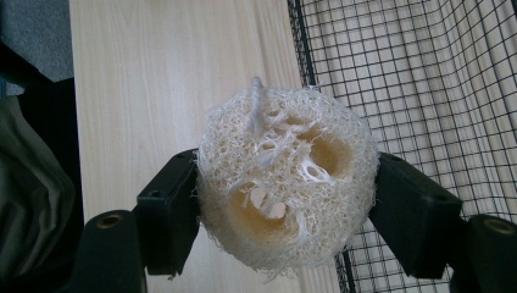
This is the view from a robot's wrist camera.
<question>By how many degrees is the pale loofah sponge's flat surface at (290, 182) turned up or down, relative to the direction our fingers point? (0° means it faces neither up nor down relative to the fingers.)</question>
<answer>up by 14 degrees</answer>
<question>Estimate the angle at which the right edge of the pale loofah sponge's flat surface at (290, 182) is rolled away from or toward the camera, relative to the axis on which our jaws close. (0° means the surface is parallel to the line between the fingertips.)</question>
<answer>toward the camera by 4 degrees</answer>
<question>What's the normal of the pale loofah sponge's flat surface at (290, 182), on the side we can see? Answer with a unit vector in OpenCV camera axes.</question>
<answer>x=-0.06, y=0.07, z=-1.00</answer>
